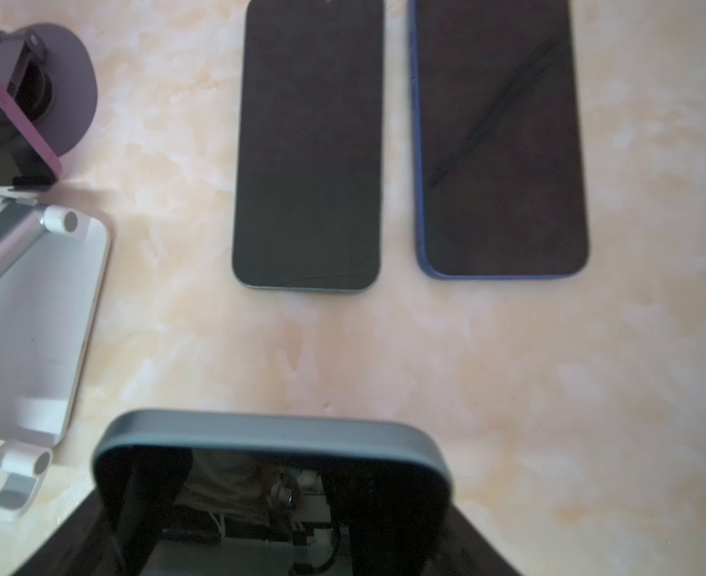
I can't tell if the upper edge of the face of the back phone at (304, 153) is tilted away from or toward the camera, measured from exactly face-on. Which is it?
away
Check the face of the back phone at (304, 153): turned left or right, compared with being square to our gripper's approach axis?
left
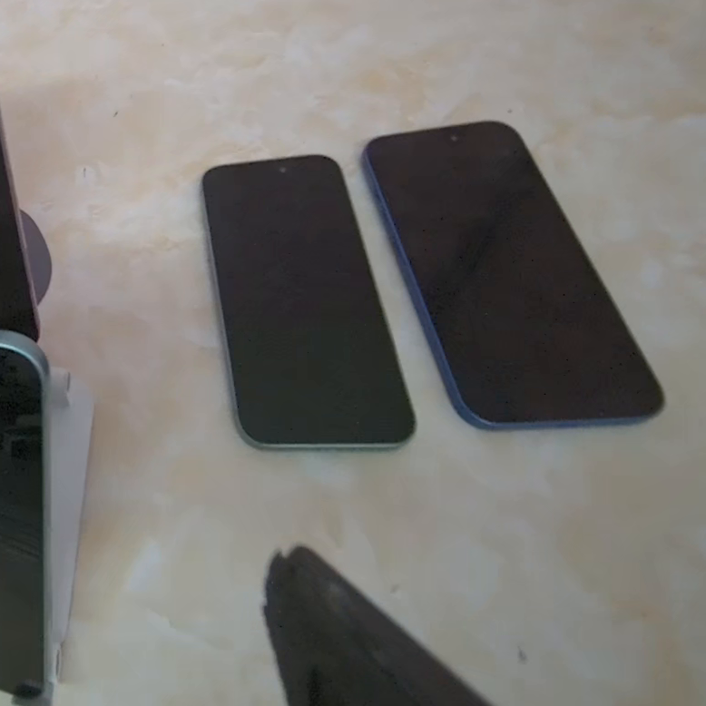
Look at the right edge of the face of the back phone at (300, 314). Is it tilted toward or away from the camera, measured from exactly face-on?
away
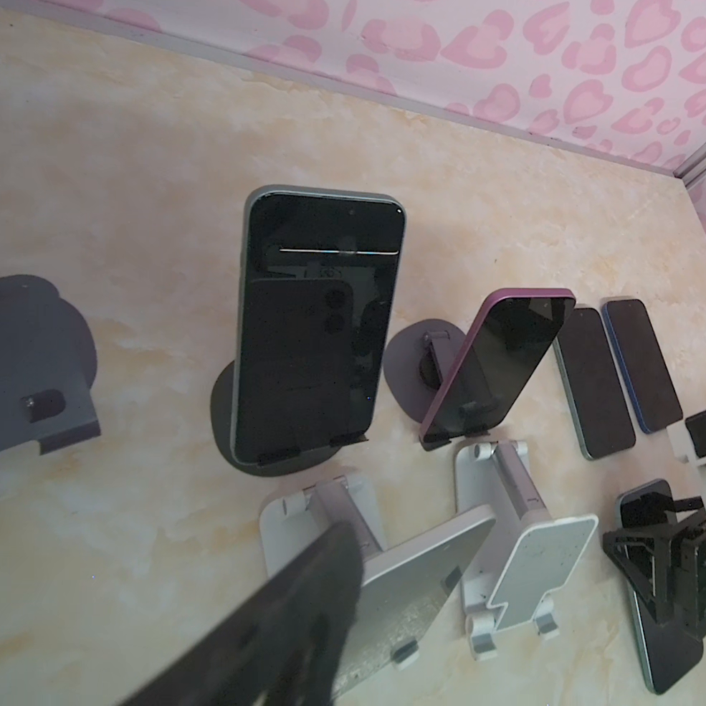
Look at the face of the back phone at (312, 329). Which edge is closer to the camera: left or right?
left
